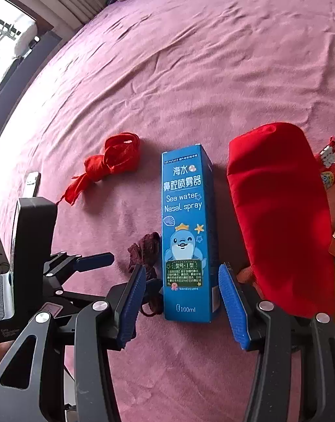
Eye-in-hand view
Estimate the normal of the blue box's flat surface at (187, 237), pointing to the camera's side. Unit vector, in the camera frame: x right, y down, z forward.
(-0.44, -0.25, -0.86)
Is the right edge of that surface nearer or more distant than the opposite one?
Nearer.
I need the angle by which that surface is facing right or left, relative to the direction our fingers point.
25 deg left.
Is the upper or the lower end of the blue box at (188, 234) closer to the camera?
The lower end.
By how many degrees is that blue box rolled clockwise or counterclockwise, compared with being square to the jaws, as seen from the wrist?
3 deg counterclockwise.
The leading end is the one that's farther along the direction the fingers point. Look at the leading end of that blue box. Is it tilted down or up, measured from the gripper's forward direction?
Up.
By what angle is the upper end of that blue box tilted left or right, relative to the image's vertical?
3 deg left.
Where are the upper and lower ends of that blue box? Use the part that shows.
(182, 145) and (192, 323)
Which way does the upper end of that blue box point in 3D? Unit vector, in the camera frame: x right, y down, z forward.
(-0.03, -0.96, 0.28)
